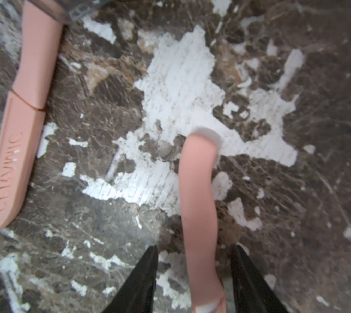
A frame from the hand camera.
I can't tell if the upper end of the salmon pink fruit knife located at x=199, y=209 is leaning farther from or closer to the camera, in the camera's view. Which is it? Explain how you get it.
Ends: upper x=198, y=127; lower x=202, y=312
Axis, lower to upper (right, down, forward): (-0.03, -1.00, -0.07)
Result: Closer to the camera
